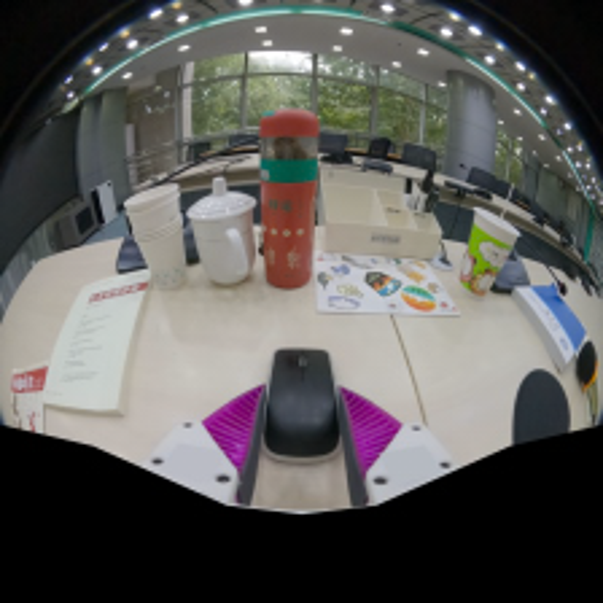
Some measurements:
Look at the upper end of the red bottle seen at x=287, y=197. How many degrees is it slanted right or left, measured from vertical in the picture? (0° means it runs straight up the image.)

0°.

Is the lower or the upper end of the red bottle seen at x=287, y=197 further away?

Lower.

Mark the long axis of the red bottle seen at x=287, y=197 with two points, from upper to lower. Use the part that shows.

x=288, y=111 and x=288, y=286

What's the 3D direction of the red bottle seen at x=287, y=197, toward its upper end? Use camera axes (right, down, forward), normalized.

x=0.02, y=-0.79, z=-0.61

